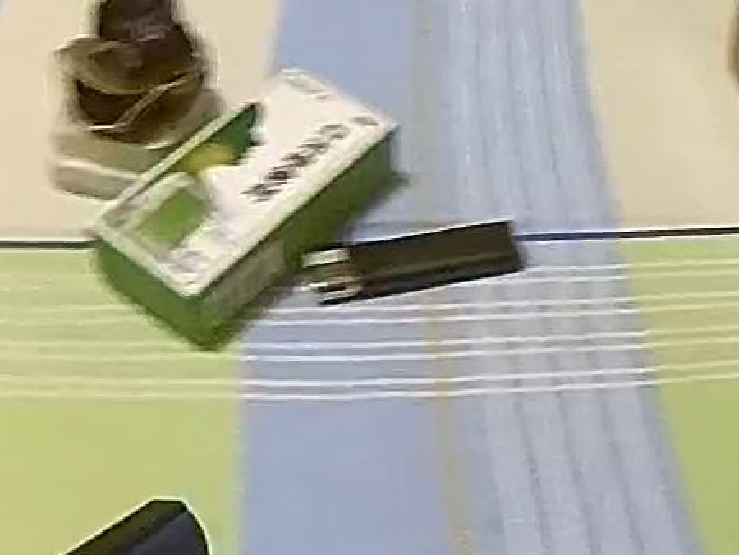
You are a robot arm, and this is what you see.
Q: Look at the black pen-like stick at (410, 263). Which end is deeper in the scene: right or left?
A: the right end
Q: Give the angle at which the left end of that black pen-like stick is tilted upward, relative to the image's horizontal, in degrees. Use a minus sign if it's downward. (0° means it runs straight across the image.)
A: -10
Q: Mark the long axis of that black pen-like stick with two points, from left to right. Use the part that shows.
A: (299, 283) and (521, 243)
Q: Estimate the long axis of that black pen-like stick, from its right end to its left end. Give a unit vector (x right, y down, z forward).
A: x=-0.97, y=0.18, z=-0.15
